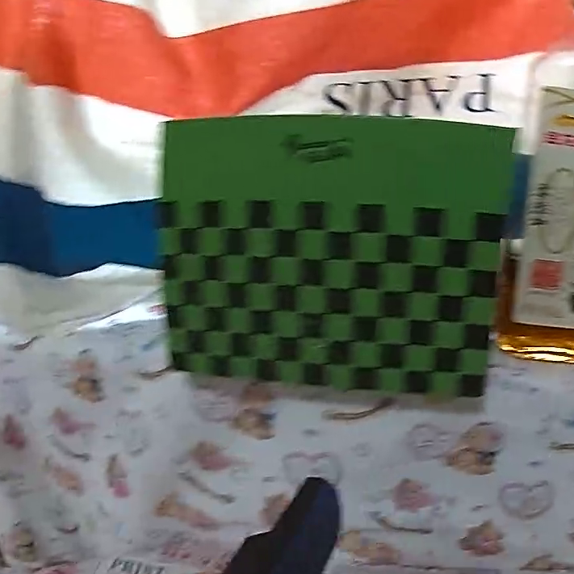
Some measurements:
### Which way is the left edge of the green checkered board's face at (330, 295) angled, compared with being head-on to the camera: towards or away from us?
Away from us

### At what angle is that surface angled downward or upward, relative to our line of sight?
18° downward

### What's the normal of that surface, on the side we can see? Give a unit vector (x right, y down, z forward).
[-0.30, 0.28, -0.91]

